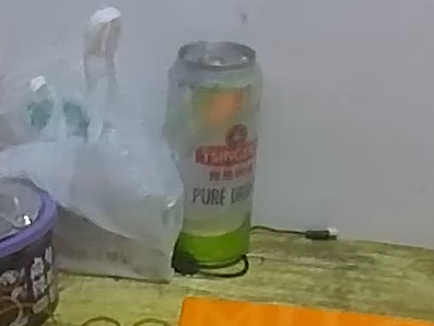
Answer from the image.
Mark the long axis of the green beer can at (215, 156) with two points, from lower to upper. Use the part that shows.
(220, 272) and (211, 40)
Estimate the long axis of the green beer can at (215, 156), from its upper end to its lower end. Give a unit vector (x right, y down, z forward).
(0.04, 0.91, 0.40)
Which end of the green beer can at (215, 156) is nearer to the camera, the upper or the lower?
Upper.
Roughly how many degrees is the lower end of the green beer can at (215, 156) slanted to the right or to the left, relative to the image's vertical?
Right by 2°.
